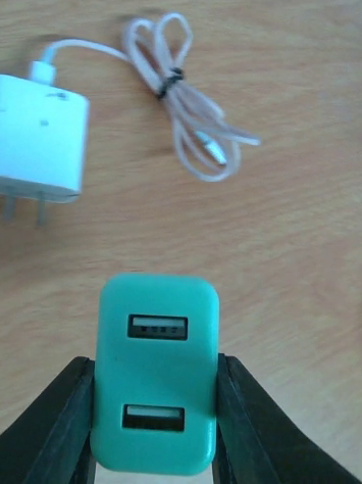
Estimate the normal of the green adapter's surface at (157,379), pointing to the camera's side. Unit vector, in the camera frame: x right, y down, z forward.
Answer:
x=0.04, y=-0.17, z=-0.98
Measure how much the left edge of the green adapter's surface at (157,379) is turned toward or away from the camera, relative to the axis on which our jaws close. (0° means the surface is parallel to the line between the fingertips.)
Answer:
away by 1 degree
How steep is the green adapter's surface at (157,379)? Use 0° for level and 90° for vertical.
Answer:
26 degrees
